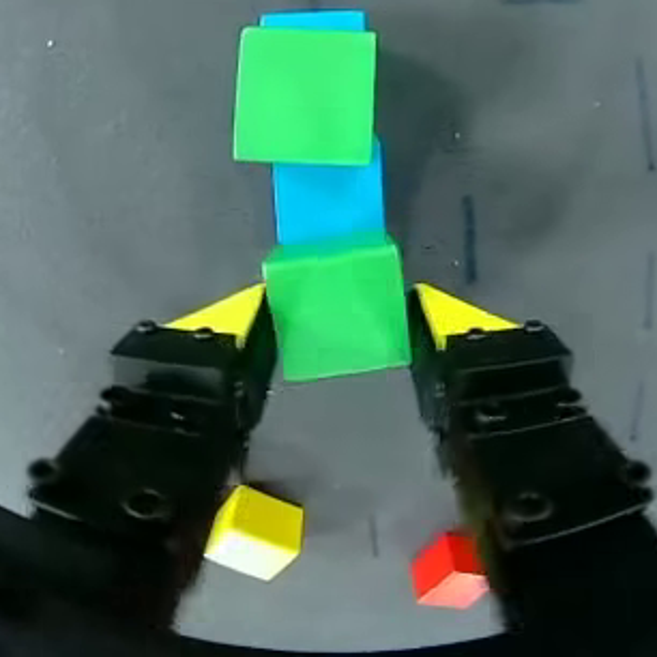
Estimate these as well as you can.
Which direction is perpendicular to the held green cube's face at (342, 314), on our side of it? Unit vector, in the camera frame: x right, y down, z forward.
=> x=-0.02, y=0.31, z=-0.95
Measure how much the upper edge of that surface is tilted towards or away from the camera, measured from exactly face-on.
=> Towards the camera by 16°.
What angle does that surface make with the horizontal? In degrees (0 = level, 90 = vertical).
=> 4°.
